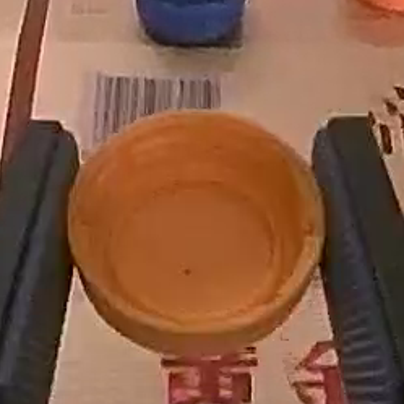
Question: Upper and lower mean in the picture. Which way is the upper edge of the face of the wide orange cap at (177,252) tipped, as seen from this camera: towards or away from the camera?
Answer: Away

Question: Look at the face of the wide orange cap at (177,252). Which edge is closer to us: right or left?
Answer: Left

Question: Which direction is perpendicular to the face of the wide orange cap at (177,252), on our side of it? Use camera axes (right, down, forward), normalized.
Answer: (0.17, -0.34, -0.93)

